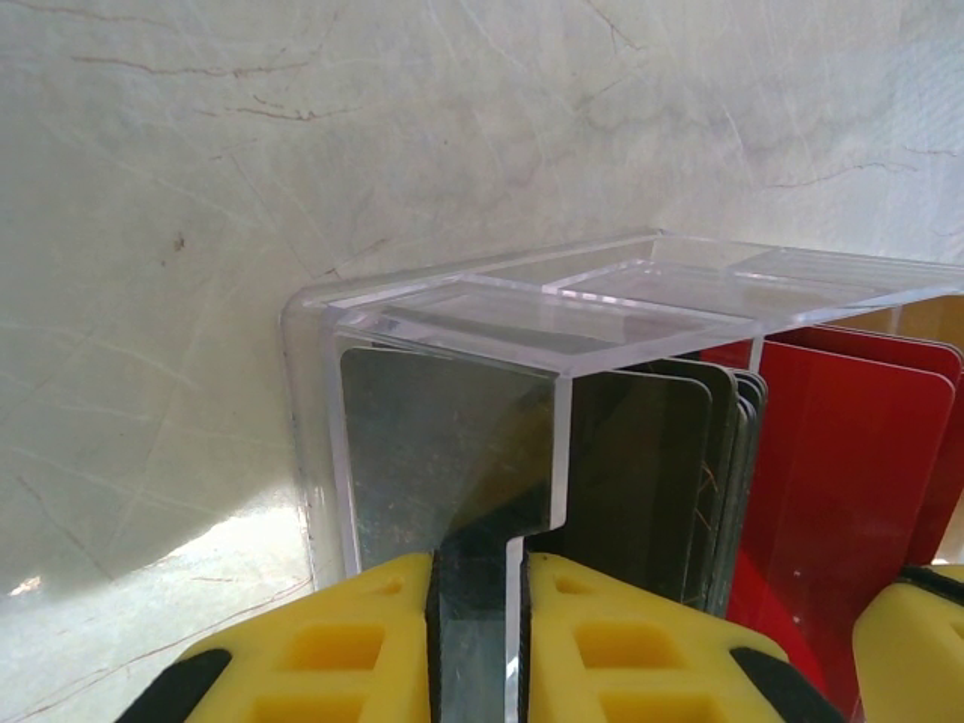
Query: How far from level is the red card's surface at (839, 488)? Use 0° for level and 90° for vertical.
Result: 64 degrees
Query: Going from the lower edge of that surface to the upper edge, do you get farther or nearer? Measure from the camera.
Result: Nearer
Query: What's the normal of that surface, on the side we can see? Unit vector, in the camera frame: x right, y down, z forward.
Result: (-0.44, 0.32, -0.84)
